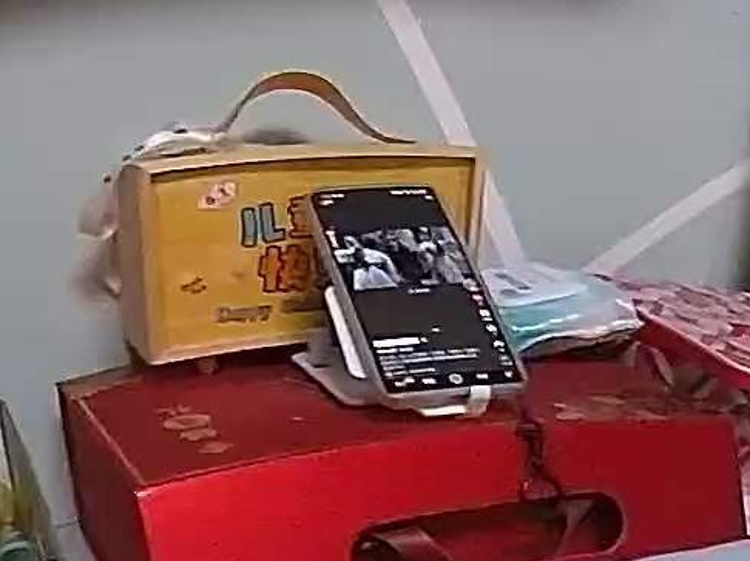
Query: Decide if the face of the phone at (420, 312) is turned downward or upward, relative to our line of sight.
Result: Up.
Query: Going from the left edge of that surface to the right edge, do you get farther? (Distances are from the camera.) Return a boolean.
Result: True
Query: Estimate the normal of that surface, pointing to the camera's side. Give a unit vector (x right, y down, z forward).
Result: x=0.18, y=-0.69, z=-0.70
